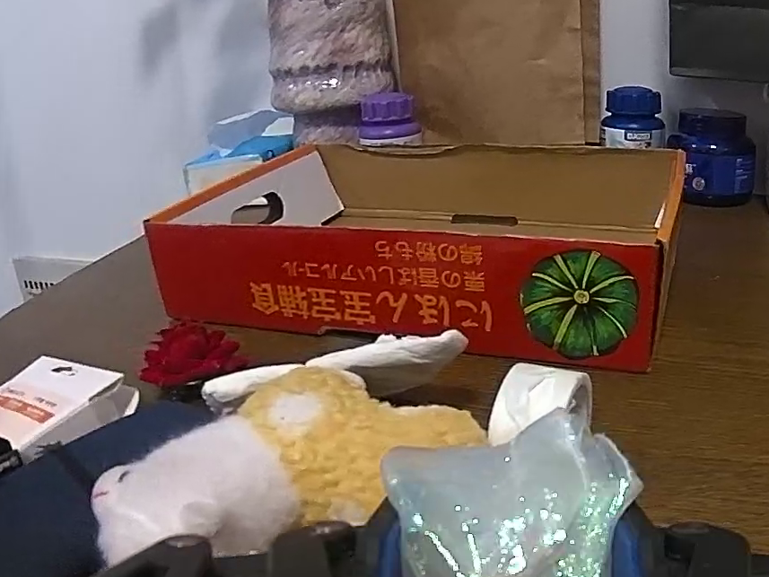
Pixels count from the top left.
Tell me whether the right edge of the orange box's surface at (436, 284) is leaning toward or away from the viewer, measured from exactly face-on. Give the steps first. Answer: Normal (right, down, forward): (-0.43, 0.43, -0.79)
Result: Toward the viewer.
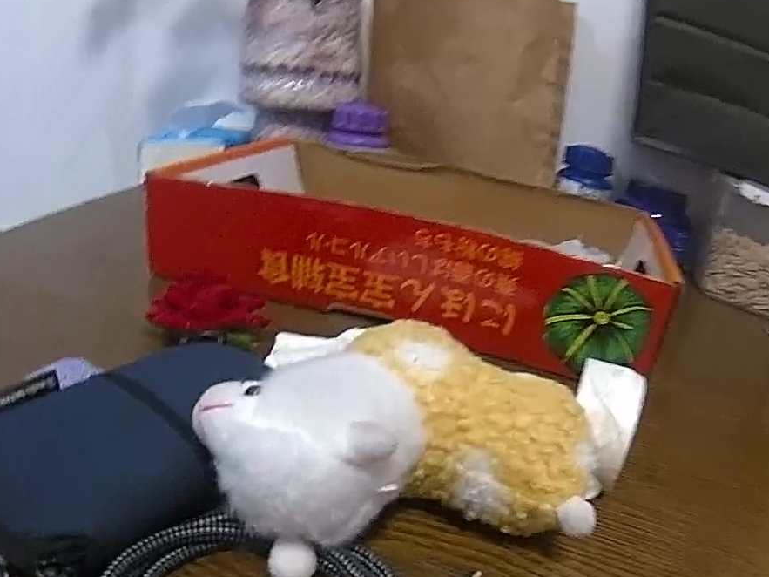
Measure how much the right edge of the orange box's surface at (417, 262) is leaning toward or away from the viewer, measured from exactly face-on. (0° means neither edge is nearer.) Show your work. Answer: Normal (right, down, forward): (-0.30, 0.34, -0.89)
Result: 15 deg toward the viewer.
